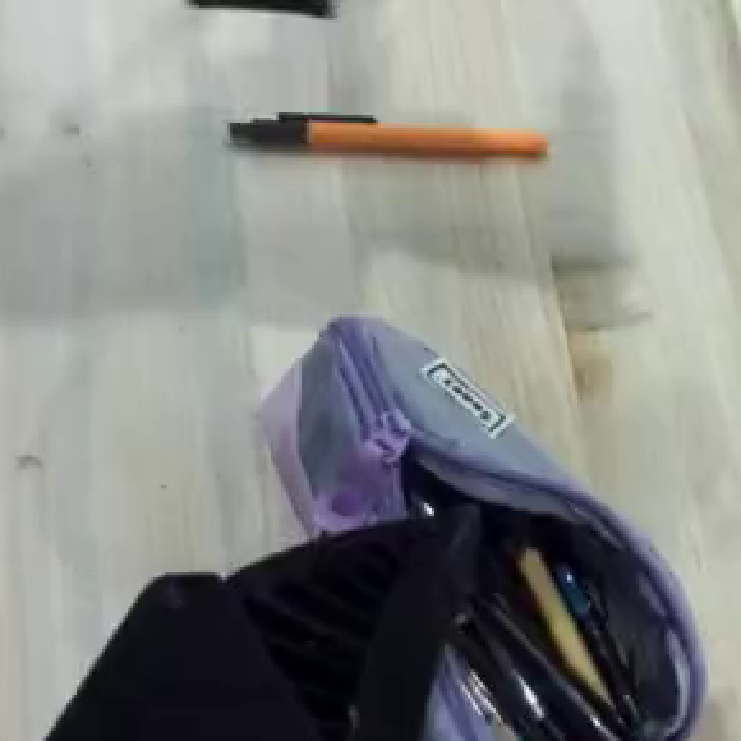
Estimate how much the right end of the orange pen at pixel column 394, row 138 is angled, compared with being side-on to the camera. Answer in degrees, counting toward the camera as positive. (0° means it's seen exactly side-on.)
-5
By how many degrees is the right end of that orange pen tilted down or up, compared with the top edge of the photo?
3° down
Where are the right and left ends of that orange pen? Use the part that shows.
column 545, row 147 and column 230, row 128
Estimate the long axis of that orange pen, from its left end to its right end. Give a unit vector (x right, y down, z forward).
x=1.00, y=-0.04, z=0.04
